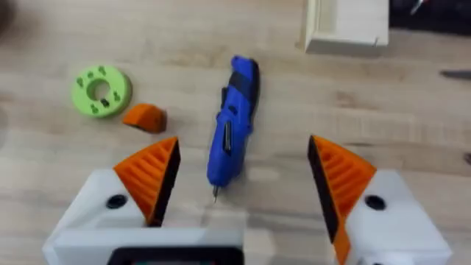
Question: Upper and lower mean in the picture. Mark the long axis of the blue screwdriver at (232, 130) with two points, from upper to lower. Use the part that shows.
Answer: (248, 58) and (215, 202)

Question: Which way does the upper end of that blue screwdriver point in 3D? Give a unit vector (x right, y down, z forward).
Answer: [0.22, -0.96, 0.19]

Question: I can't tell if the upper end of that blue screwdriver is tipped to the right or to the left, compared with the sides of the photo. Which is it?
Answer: to the right

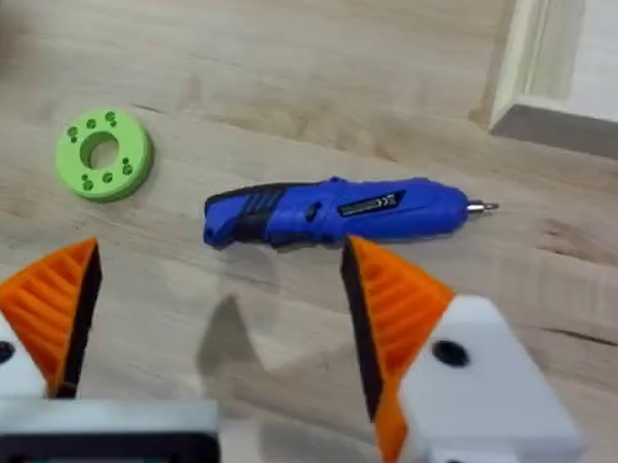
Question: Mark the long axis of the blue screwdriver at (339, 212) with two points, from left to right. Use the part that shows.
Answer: (203, 217) and (498, 206)

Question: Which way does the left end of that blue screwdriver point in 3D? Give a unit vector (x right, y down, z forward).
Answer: [-1.00, 0.03, 0.00]

